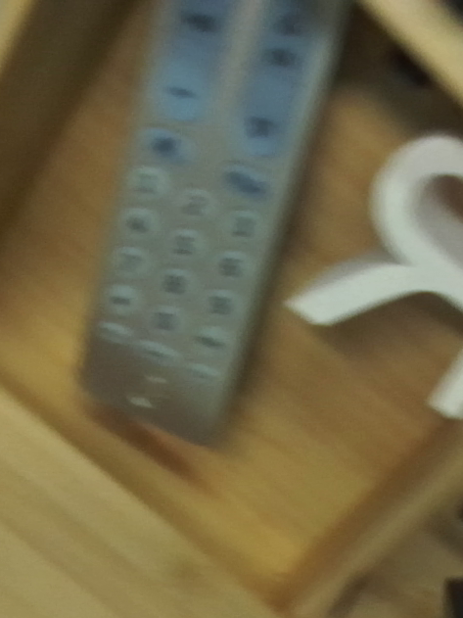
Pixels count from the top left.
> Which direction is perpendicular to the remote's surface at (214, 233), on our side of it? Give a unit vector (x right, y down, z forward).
x=-0.31, y=0.29, z=-0.91
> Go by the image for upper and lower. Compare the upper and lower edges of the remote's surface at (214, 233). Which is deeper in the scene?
the lower edge
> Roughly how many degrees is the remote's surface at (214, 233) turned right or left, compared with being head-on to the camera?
19 degrees left
